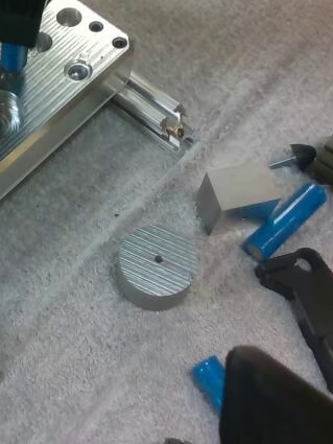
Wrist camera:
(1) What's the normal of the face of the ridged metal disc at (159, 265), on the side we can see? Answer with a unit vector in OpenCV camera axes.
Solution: (0.12, -0.45, -0.88)
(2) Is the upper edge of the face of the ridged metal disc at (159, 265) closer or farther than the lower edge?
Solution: Farther.
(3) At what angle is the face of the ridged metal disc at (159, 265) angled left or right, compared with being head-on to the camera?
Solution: Right by 7 deg.
